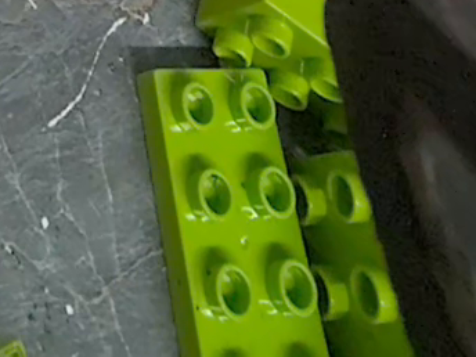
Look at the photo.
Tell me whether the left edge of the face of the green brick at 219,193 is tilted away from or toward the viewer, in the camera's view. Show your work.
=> Normal (right, down, forward): x=0.45, y=-0.12, z=-0.89
Result: Toward the viewer.
